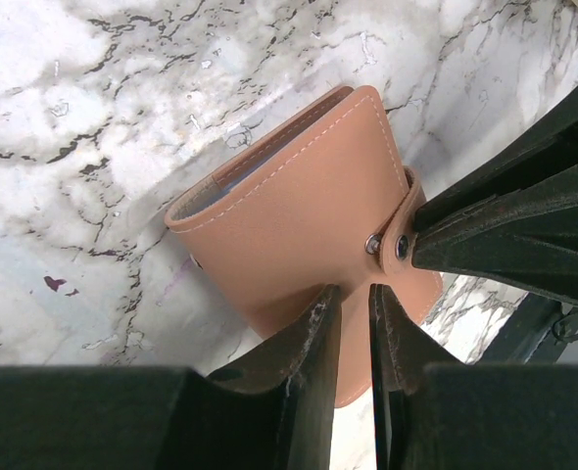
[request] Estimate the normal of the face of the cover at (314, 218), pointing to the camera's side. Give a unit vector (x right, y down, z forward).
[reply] [0.49, 0.30, -0.82]
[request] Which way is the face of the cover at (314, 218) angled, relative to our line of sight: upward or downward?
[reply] Downward
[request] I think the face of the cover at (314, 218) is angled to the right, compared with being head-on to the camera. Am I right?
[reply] Yes
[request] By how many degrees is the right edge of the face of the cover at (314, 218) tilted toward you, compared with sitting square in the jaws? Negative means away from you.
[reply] -40
